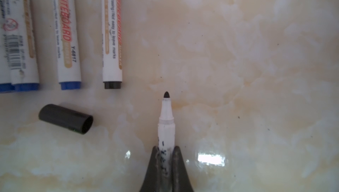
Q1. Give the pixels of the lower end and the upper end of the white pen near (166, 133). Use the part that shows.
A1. (165, 187) and (167, 91)

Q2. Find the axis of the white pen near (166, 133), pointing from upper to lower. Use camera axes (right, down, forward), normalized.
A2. (-0.01, 1.00, -0.02)

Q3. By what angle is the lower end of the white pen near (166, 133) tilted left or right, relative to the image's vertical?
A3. 1 degree left.

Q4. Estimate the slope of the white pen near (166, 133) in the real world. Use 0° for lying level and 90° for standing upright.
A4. 5 degrees.

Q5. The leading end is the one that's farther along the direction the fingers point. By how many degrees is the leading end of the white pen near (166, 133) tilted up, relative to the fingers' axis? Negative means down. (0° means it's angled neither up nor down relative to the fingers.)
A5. 58

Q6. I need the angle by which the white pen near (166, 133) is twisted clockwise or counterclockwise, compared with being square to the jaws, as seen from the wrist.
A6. 1 degree clockwise.

